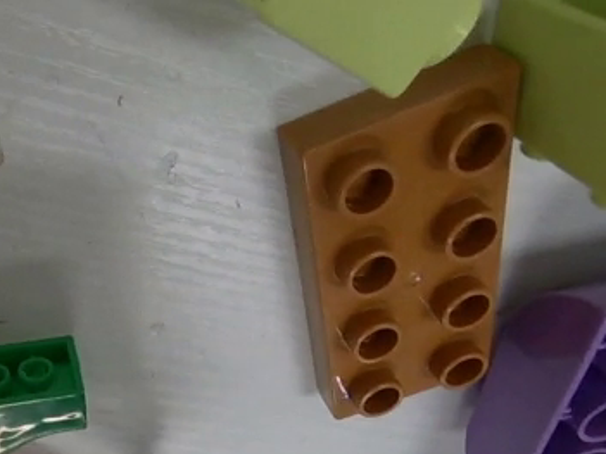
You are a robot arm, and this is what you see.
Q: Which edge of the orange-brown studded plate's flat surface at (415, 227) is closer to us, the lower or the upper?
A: The upper edge.
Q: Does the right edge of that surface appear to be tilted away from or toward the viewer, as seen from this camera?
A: Away from the viewer.
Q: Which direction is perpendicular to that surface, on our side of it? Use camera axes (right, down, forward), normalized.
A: x=0.35, y=0.51, z=-0.79
